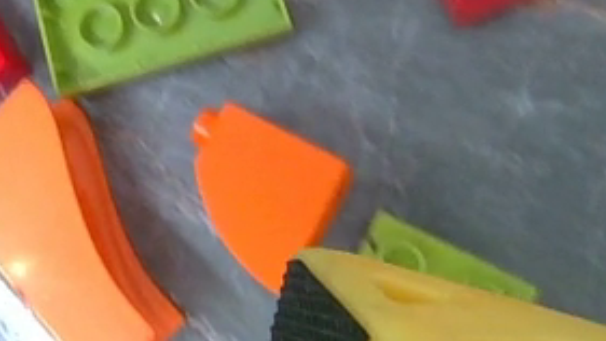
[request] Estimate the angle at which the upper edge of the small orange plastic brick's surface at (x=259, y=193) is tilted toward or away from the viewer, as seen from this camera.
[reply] Away by 1°.
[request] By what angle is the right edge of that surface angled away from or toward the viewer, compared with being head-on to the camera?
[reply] Toward by 8°.
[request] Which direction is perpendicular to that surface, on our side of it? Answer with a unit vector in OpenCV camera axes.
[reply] (-0.09, -0.05, -0.99)
